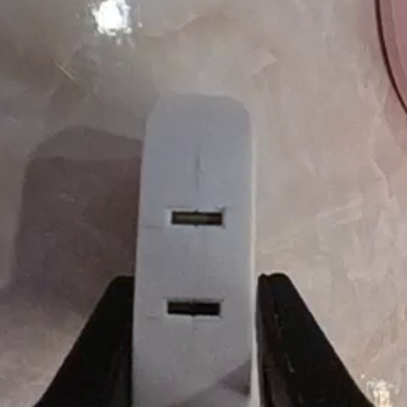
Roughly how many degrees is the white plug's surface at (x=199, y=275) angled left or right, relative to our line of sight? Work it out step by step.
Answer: Normal (right, down, forward): (0.09, -0.14, -0.99)
Result: 5 degrees right.
